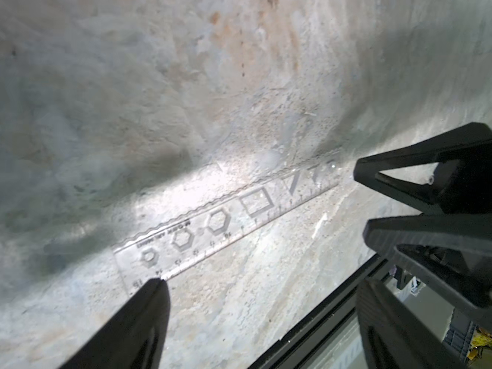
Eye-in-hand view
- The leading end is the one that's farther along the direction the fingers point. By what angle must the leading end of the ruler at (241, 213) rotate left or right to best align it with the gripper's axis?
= turn it 54 deg left
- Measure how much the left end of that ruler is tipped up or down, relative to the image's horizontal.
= 28 deg down
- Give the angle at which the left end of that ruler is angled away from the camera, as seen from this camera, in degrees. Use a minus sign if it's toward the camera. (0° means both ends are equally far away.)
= -25
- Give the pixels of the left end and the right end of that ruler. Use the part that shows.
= (121, 277) and (342, 159)
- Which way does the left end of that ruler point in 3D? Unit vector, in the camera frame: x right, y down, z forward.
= (-0.84, 0.37, -0.40)
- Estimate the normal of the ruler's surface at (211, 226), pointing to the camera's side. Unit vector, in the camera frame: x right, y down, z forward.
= (0.53, 0.36, -0.77)
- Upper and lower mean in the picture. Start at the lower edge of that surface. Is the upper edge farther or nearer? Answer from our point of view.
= nearer
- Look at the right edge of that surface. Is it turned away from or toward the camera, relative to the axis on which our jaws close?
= away
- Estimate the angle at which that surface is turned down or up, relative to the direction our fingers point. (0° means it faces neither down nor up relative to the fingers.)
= 8 deg up
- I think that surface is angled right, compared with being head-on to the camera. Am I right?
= yes
